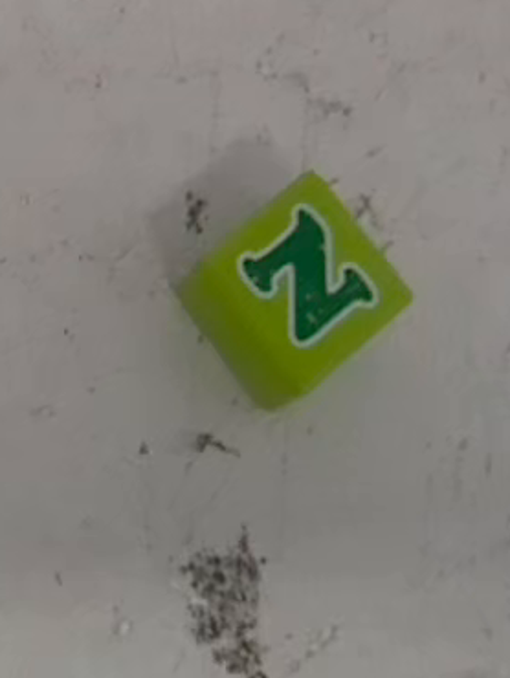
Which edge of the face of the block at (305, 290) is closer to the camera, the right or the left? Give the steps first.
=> Normal (right, down, forward): [0.28, -0.23, -0.93]
Result: the left edge
